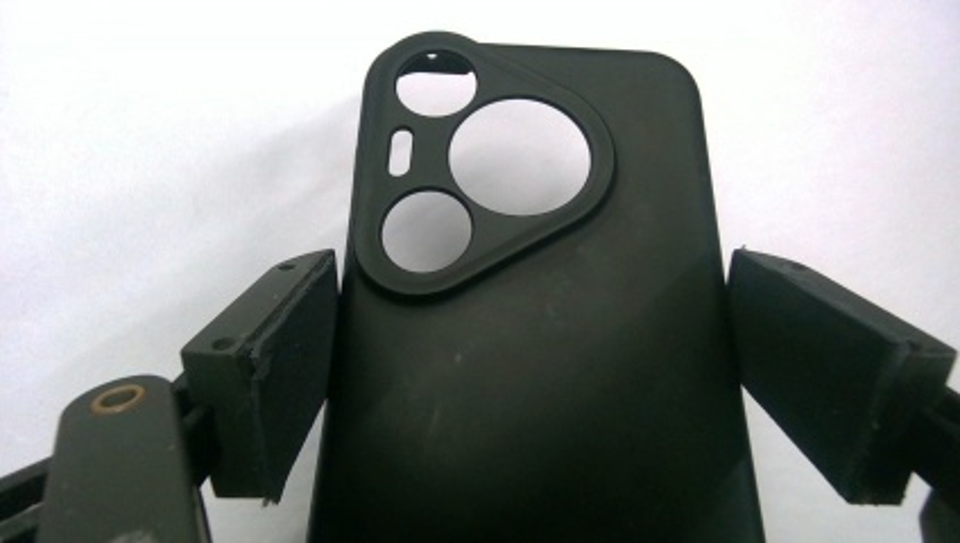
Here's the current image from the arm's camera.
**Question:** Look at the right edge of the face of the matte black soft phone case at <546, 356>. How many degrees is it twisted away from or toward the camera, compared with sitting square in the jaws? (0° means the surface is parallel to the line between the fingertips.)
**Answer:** 0 degrees

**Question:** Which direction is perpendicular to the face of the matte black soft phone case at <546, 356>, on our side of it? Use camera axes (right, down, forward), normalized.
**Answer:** (-0.01, -0.27, -0.96)

